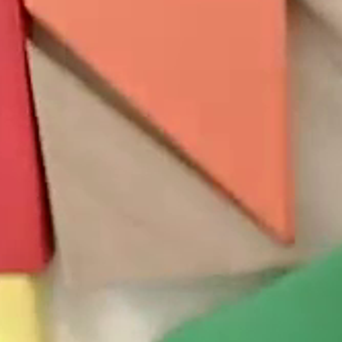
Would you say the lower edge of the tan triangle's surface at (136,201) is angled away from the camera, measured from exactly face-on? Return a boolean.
true
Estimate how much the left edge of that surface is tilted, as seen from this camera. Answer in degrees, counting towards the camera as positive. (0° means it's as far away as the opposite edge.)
-4
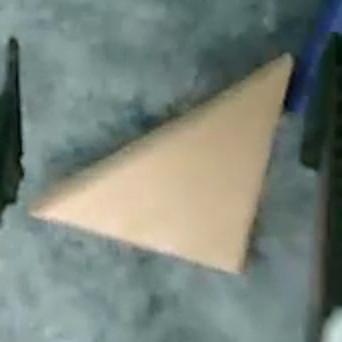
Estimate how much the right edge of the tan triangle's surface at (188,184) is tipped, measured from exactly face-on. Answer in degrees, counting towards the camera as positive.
3
